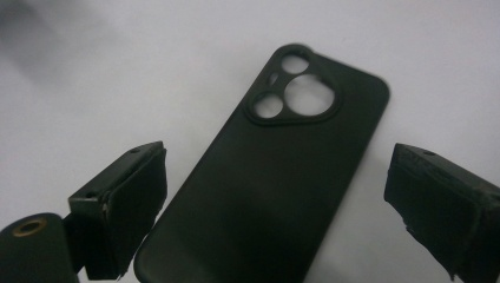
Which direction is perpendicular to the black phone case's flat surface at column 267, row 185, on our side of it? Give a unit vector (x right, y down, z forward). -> x=-0.10, y=-0.37, z=-0.92
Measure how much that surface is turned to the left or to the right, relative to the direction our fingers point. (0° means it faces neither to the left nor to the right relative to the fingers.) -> Left by 8 degrees
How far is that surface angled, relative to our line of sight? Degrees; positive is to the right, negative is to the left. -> -2
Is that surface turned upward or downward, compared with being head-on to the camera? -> Up
